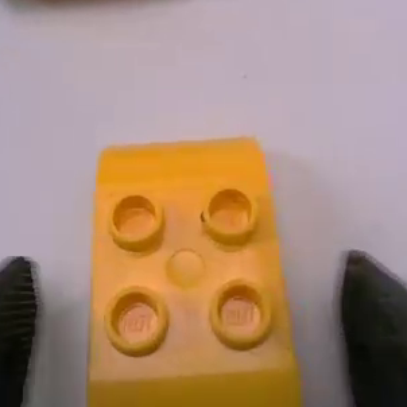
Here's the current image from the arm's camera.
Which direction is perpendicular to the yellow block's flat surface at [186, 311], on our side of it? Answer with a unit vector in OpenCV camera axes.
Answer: [-0.01, -0.33, -0.94]
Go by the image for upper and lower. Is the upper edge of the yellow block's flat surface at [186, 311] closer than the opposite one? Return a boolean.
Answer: false
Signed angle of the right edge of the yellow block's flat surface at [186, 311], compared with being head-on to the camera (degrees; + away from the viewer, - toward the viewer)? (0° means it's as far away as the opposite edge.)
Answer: -2
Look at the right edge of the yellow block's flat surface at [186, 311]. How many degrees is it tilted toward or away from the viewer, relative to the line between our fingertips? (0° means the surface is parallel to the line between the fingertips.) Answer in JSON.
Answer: {"direction": "toward", "degrees": 2}
